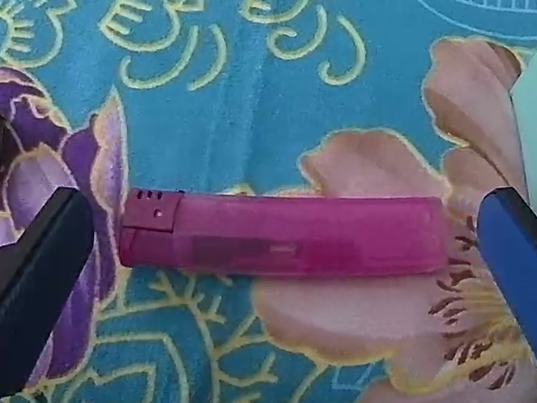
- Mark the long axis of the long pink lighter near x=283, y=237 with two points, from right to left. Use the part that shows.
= x=446, y=237 and x=120, y=225
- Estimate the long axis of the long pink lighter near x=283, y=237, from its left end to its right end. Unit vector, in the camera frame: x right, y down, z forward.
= x=1.00, y=0.04, z=0.00
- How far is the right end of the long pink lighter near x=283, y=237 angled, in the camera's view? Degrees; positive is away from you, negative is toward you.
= 2
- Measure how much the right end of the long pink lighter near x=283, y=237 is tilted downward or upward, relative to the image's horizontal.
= 2° down.
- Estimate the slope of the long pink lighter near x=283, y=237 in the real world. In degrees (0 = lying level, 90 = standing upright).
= 2°.
